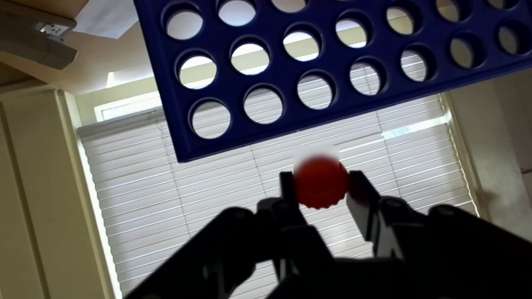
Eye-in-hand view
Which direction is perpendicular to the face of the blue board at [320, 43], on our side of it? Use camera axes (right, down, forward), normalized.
[0.06, -0.07, -1.00]
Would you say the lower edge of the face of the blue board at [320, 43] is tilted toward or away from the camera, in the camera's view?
toward
